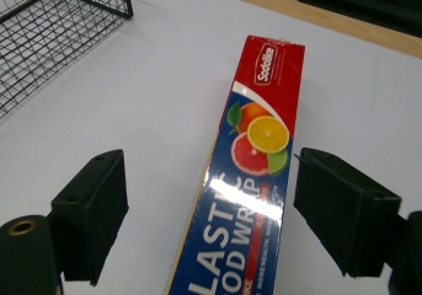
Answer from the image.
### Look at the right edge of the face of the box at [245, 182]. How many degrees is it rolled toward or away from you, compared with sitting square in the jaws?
0 deg

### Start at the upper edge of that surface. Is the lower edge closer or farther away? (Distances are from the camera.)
closer

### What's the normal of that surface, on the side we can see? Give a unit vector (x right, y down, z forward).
(0.08, -0.53, -0.85)

